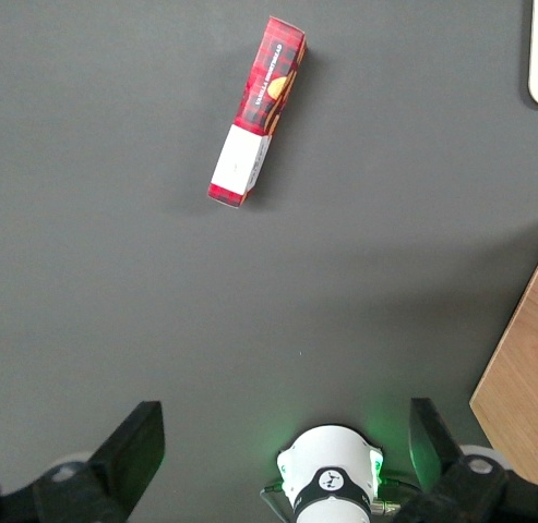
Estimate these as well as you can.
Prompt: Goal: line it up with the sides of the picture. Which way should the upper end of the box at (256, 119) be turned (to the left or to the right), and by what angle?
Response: turn it 21° left

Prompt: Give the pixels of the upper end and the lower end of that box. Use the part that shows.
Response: (292, 25) and (224, 203)

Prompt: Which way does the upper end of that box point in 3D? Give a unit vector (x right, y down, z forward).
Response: [0.37, -0.88, -0.30]

